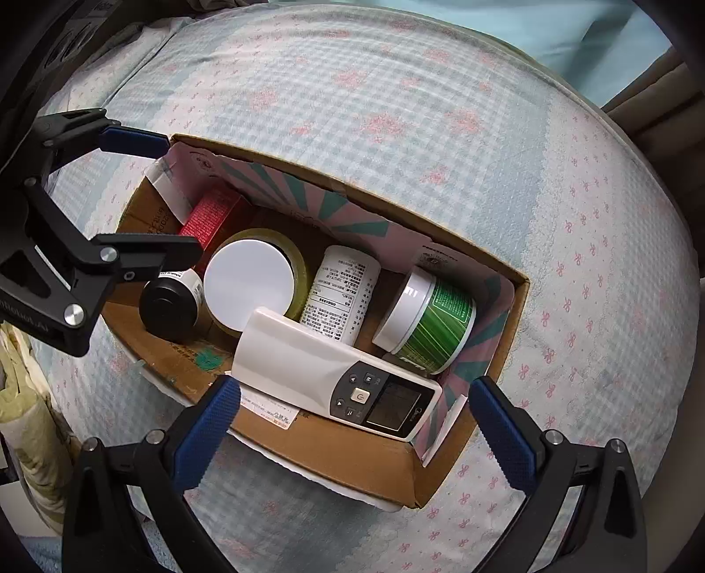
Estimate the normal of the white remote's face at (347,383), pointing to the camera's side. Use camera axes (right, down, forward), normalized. [0.07, 0.06, -1.00]
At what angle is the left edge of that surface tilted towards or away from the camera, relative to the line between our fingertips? Towards by 4 degrees
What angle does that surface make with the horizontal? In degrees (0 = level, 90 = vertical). 14 degrees
